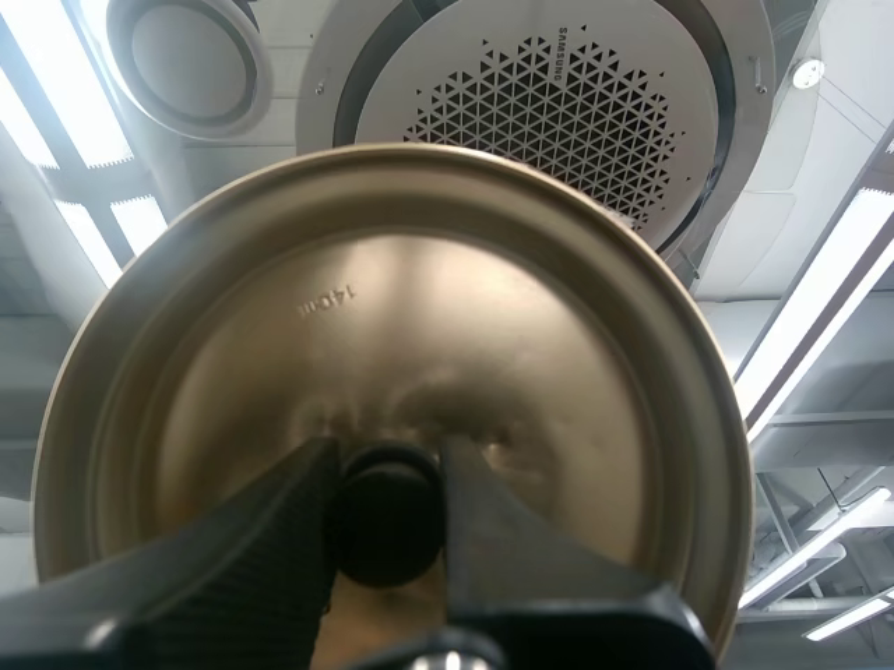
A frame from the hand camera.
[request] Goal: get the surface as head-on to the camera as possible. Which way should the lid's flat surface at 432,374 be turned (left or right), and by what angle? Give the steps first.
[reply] Normal (right, down, forward): [-0.03, -0.03, -1.00]
Result: Turn it 3 degrees right
